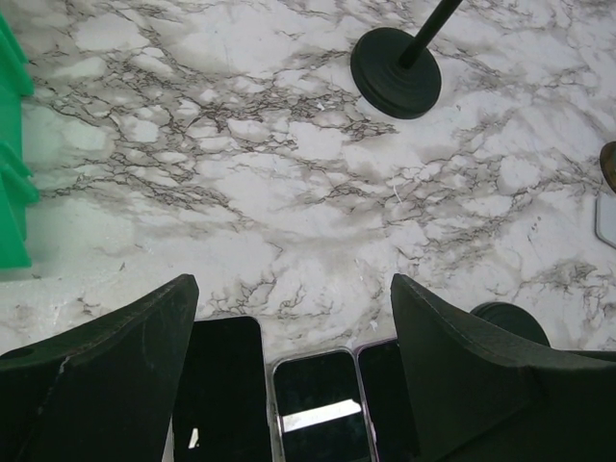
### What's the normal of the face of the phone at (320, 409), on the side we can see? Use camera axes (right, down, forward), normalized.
[0.32, -0.25, -0.91]

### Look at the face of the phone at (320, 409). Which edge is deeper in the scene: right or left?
the right edge

